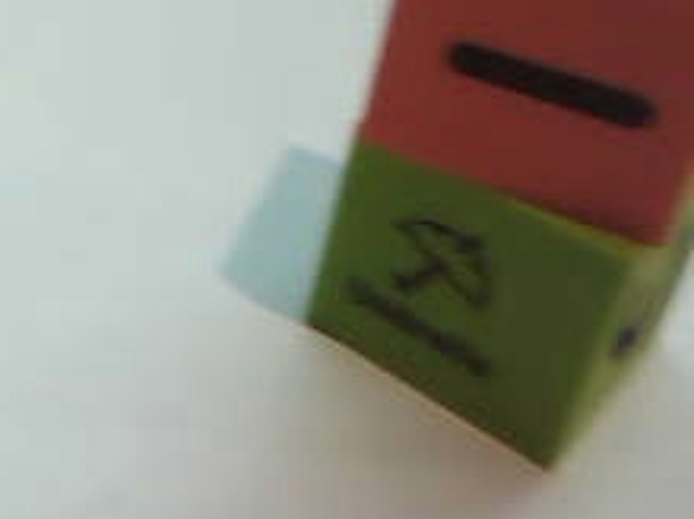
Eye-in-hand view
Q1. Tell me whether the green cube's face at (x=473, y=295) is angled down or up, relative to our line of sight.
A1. Down.

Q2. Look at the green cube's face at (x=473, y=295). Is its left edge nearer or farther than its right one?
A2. Farther.

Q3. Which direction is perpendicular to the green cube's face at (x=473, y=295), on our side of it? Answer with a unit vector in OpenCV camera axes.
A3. [-0.52, 0.45, -0.72]

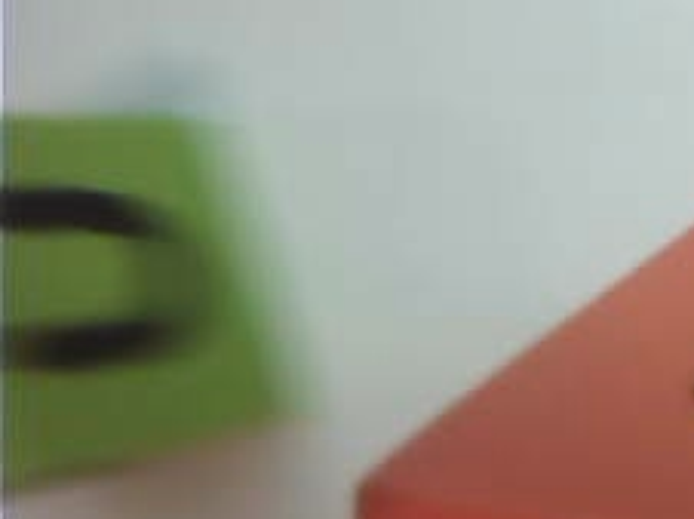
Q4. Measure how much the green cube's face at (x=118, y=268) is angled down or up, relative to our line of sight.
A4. 29° up.

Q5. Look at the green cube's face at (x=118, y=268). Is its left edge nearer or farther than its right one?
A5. Nearer.

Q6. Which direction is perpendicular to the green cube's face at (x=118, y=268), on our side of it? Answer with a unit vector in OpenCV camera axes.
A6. [0.39, -0.47, -0.79]

